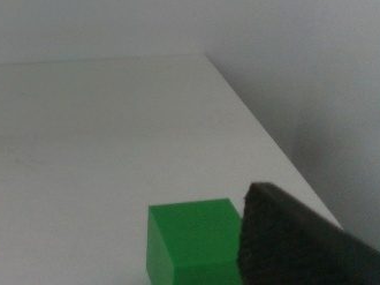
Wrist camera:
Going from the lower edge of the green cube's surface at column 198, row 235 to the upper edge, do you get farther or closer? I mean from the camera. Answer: farther
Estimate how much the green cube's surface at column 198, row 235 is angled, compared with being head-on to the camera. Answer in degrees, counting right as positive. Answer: 7
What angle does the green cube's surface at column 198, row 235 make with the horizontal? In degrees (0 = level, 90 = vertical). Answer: 2 degrees
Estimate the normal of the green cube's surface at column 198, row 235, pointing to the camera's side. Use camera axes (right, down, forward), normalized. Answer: (0.05, -0.85, -0.52)
